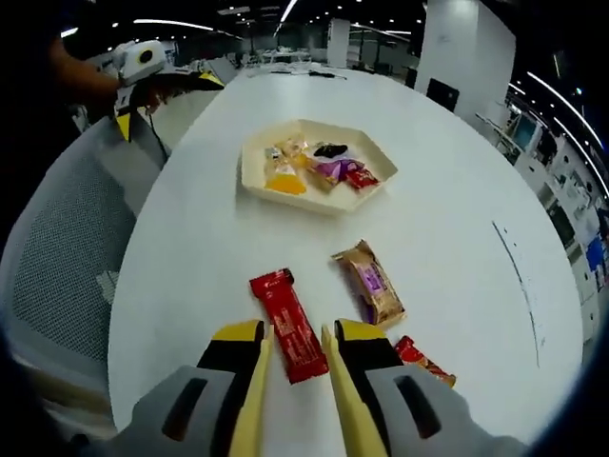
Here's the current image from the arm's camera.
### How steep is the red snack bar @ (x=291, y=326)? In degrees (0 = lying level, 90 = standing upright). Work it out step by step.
Ends: upper (x=269, y=273); lower (x=314, y=377)
Axis, lower to upper (right, down, forward): (-0.39, -0.82, 0.42)
Up: (0.04, -0.61, -0.79)
Result: 9 degrees

